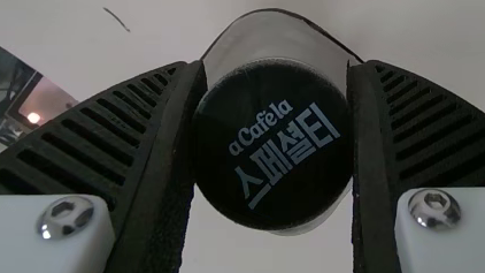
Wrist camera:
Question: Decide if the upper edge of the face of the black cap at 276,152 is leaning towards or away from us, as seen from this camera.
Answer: Towards us.

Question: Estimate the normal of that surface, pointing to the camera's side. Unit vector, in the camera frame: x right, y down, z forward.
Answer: [-0.15, 0.29, -0.94]

